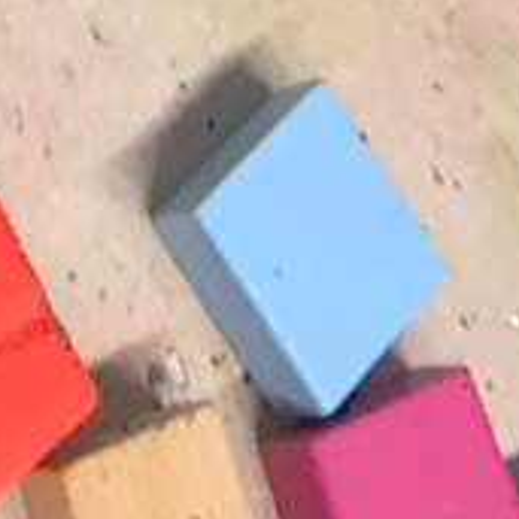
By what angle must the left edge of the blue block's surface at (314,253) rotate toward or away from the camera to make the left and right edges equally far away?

Turn it away from the camera by 29°

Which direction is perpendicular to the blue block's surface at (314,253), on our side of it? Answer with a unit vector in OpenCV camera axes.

[0.46, -0.11, -0.88]

